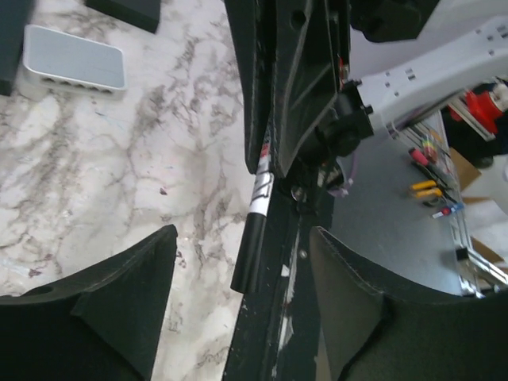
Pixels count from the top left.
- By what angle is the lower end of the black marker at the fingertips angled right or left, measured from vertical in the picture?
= 9 degrees left
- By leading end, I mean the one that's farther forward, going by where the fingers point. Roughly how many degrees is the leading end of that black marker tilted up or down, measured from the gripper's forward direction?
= 21 degrees up
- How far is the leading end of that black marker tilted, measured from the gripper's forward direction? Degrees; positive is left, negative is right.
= -10
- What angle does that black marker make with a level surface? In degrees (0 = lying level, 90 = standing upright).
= 12 degrees
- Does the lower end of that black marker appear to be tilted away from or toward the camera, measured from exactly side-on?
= toward
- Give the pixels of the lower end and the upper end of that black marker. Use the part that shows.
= column 244, row 293 and column 271, row 128
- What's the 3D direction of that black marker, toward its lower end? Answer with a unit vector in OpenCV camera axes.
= x=-0.16, y=0.93, z=-0.34
